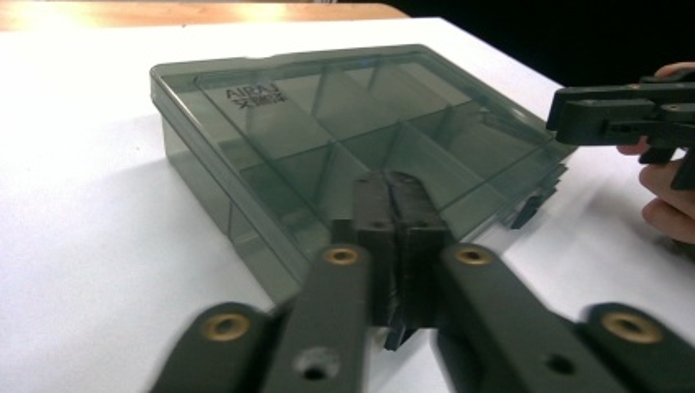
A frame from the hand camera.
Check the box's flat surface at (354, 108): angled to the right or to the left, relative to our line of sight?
To the right
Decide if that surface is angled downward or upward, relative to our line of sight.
Upward
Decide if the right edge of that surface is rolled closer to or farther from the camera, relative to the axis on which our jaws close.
Farther from the camera
